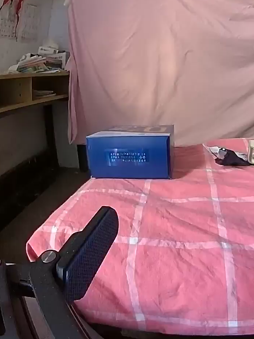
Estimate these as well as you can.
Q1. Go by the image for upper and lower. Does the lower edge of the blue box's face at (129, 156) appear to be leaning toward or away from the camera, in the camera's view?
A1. away from the camera

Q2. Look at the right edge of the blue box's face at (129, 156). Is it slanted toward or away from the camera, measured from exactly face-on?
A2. toward the camera

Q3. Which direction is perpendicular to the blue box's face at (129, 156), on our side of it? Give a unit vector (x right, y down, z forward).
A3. (-0.26, 0.28, -0.92)

